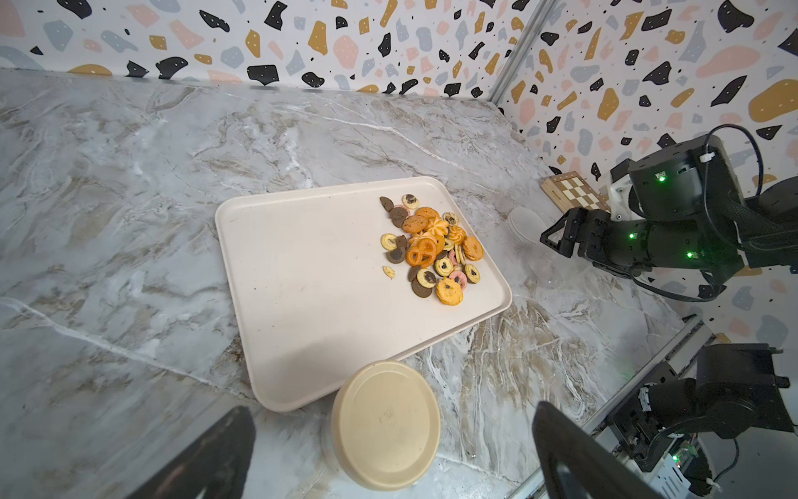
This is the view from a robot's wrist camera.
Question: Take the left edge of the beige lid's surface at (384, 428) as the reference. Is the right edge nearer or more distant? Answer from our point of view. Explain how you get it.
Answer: Normal (right, down, forward): [0.32, -0.55, -0.77]
Result: More distant.

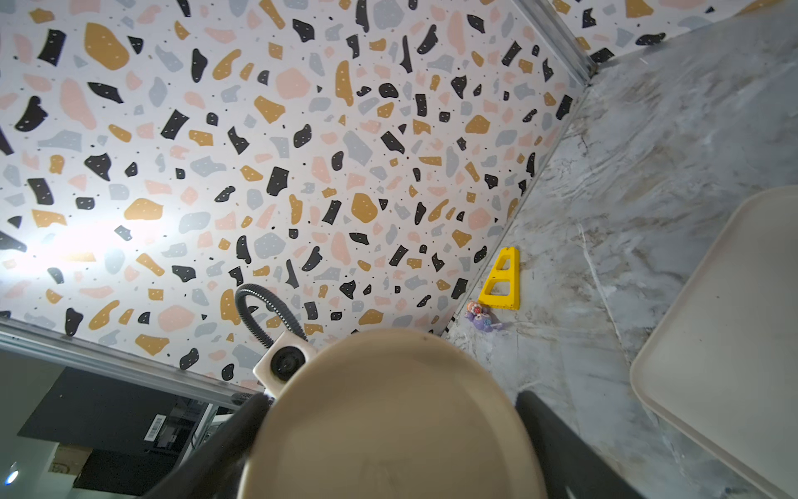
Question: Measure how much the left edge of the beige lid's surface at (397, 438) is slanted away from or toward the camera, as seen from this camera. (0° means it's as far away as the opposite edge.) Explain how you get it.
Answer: Normal (right, down, forward): [0.02, -0.39, -0.92]
Result: Toward the camera by 1°.

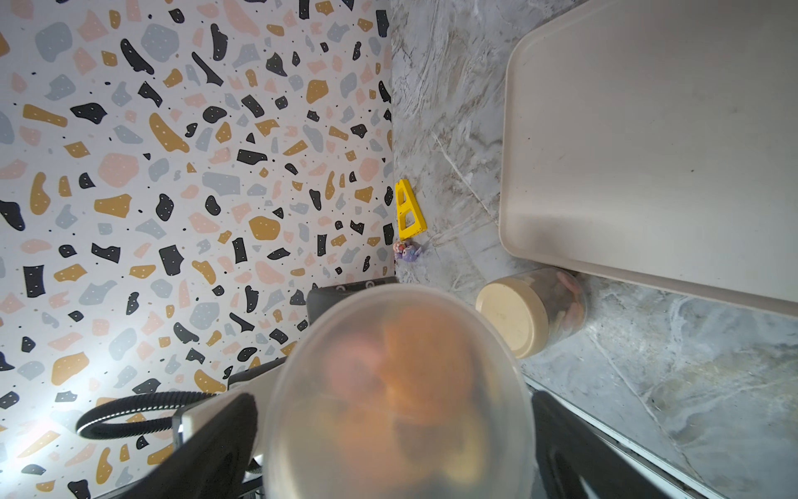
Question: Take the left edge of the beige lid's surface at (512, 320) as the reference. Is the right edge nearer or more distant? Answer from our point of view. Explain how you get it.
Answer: Normal (right, down, forward): [-0.84, 0.15, -0.53]
Result: Nearer.

